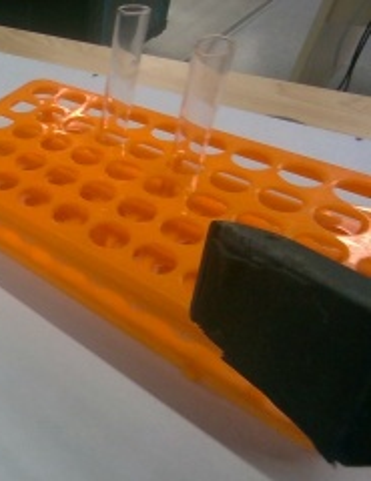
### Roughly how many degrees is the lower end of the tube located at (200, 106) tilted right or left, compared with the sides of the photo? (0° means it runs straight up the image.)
left by 13 degrees

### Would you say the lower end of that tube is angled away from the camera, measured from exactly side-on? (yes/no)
yes

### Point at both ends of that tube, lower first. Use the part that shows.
(185, 170) and (217, 35)

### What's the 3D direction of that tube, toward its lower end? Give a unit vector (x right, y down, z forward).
(-0.13, 0.48, 0.87)

